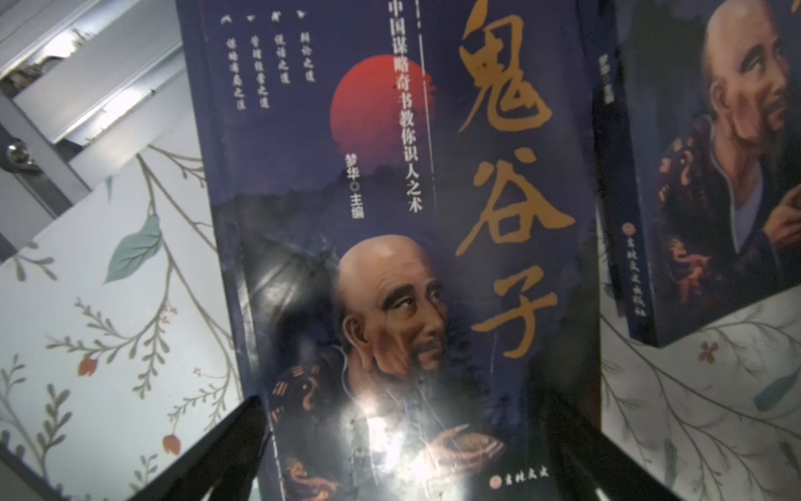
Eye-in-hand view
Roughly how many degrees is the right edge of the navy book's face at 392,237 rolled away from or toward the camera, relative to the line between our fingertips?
6 degrees away
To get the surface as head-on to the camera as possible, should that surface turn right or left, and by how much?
turn it 4 degrees left
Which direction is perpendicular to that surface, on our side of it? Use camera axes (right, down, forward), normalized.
x=0.10, y=0.10, z=-0.99
